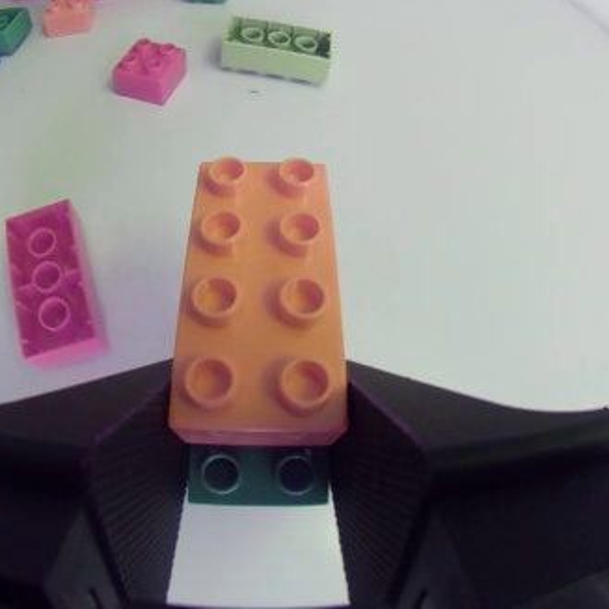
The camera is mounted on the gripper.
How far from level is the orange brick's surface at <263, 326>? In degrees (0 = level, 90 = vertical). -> 10 degrees
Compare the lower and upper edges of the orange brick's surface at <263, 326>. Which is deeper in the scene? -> upper
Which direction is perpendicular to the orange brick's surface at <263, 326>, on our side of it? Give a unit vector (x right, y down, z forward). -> [0.07, -0.45, -0.89]
